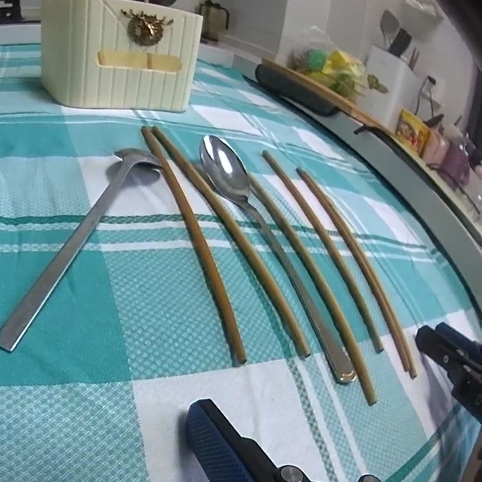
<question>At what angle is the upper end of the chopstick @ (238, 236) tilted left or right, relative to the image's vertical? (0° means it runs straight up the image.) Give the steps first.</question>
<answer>Ends: upper (151, 128); lower (307, 357)
Result: 34 degrees left</answer>
